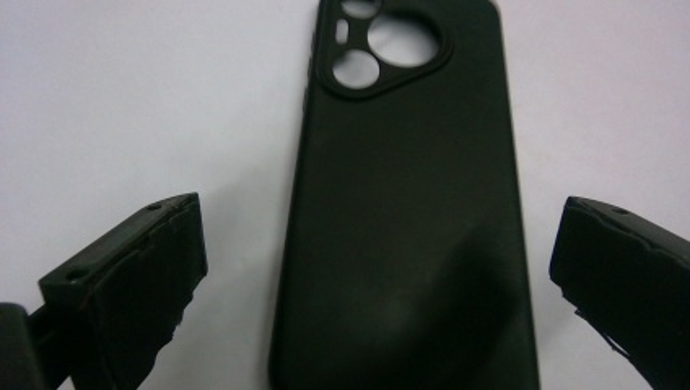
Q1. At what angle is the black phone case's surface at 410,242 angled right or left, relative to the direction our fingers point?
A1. 4° right

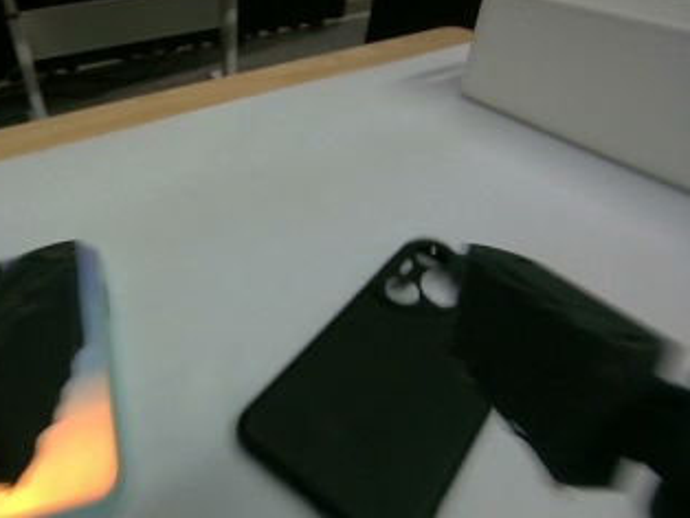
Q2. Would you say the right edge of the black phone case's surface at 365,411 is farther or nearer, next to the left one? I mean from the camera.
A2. farther

